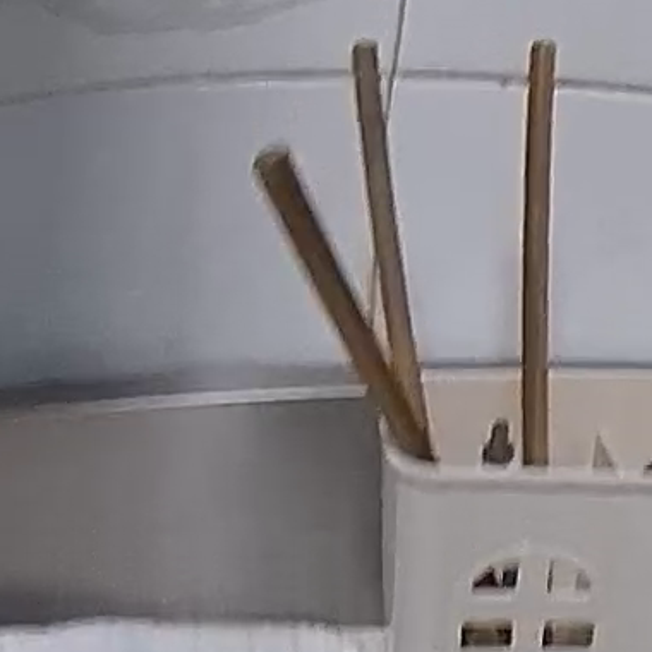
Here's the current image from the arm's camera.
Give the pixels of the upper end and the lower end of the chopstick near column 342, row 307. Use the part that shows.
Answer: column 263, row 150 and column 426, row 462
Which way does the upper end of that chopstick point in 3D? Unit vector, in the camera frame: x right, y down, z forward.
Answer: (-0.41, -0.72, -0.56)
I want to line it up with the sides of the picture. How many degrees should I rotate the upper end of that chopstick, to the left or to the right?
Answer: turn it 28 deg right
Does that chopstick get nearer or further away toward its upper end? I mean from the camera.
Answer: nearer
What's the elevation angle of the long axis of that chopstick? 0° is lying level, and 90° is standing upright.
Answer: 60 deg
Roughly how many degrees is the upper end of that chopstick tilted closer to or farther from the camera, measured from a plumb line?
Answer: 19 deg closer
